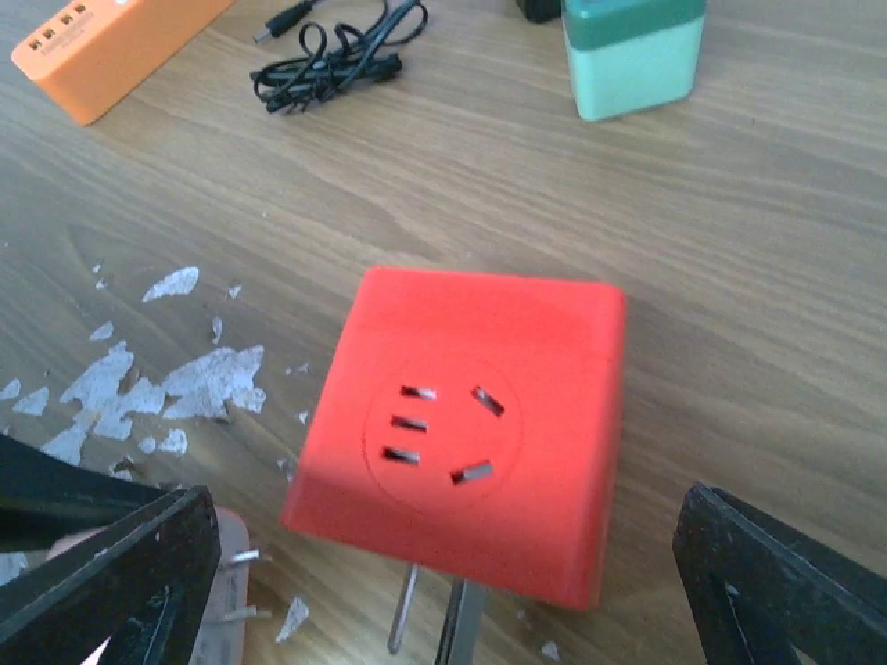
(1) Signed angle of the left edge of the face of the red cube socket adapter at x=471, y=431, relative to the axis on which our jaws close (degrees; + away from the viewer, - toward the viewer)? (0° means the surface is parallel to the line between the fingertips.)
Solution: 14
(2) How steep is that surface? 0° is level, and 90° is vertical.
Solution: 1 degree.
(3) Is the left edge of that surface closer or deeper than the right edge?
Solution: Deeper.
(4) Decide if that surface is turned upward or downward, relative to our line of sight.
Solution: Up.
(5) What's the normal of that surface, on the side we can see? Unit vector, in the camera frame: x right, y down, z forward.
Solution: (-0.26, -0.42, -0.87)
